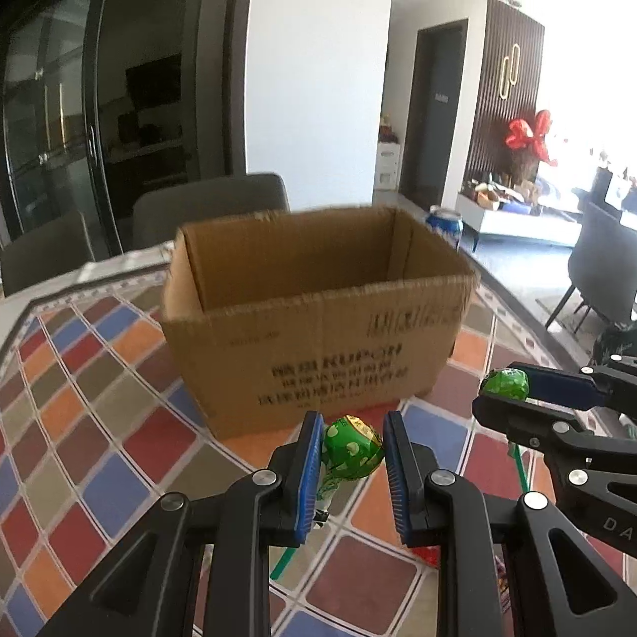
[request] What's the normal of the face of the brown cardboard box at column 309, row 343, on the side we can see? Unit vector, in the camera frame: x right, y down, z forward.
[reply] (0.24, 0.65, -0.72)
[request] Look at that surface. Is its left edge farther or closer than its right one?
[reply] Closer.
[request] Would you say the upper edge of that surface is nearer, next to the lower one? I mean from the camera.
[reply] Yes.
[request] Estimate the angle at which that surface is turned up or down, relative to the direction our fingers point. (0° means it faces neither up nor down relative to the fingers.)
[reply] 32° down.
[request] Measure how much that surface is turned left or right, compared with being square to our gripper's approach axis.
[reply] 21° right.
